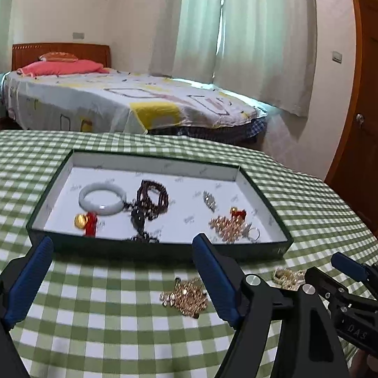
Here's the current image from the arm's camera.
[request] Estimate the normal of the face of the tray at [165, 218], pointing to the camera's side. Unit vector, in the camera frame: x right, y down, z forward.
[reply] (0.24, -0.83, -0.51)
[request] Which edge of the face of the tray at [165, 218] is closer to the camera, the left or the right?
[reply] Left.
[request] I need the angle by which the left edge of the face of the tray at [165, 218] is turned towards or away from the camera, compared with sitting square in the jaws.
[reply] 4° towards.
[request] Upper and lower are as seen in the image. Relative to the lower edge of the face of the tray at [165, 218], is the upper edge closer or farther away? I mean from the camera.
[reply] Farther away.
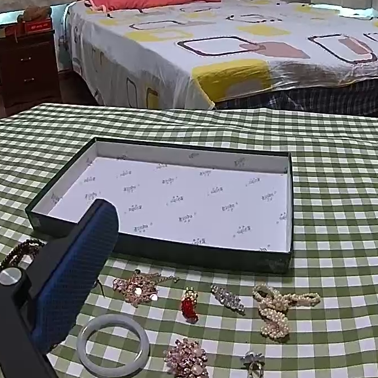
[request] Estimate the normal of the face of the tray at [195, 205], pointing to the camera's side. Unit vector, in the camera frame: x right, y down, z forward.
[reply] (-0.07, -0.80, -0.59)
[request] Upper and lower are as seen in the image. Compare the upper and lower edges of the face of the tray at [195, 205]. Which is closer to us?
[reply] Lower.
